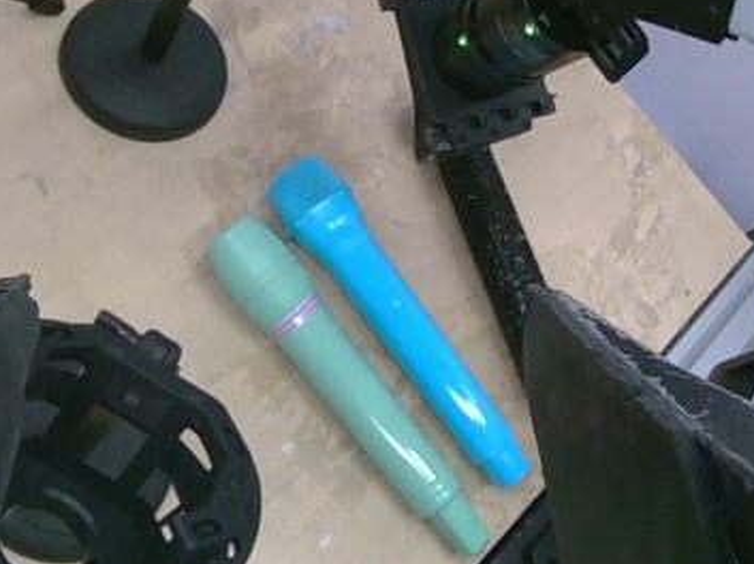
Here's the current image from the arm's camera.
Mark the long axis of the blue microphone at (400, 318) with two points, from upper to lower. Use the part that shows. (289, 166) and (519, 481)
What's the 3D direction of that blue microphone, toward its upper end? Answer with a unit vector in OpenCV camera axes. (-0.59, -0.80, -0.09)
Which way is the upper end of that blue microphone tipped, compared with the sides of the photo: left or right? Left
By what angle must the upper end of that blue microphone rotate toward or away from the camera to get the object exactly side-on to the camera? Turn it 8° away from the camera
